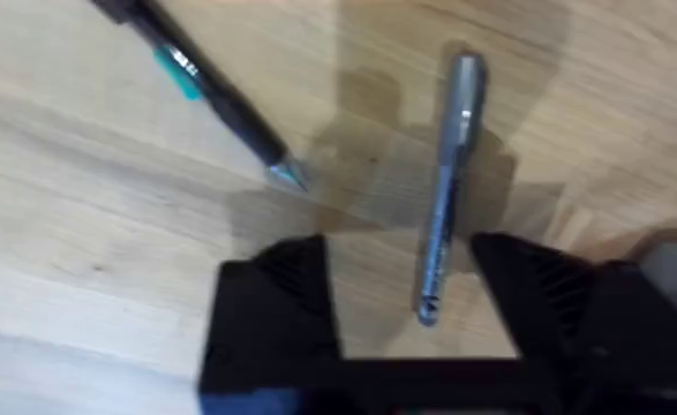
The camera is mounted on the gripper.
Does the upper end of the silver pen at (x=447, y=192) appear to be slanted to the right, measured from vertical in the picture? yes
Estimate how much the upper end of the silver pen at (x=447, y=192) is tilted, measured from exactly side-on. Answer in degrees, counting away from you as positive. -33
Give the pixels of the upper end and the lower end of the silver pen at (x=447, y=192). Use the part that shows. (x=471, y=52) and (x=424, y=324)
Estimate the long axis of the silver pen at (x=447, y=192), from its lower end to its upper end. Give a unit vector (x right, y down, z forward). [0.01, -0.84, -0.54]
